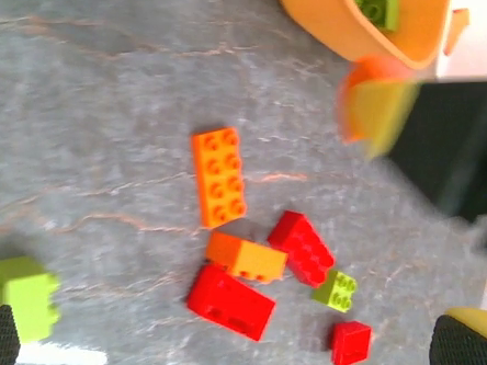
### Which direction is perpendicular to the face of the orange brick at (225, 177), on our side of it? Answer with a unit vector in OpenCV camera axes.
[0.65, 0.12, -0.75]

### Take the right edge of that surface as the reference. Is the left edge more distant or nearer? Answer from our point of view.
nearer

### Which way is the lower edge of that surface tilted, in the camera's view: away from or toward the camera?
away

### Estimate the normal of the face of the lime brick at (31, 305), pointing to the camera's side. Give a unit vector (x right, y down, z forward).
[0.70, 0.11, -0.71]

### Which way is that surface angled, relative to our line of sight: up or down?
down

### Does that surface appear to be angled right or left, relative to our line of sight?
right

